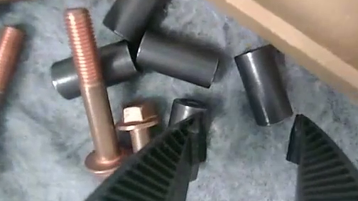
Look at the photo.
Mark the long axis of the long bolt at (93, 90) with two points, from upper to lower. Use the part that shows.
(74, 9) and (111, 171)
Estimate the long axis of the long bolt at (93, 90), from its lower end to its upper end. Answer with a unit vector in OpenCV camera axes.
(-0.14, -0.93, -0.35)
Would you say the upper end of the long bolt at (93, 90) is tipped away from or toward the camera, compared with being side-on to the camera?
Toward
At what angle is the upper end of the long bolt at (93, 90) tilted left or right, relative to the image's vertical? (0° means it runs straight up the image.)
Left by 13°
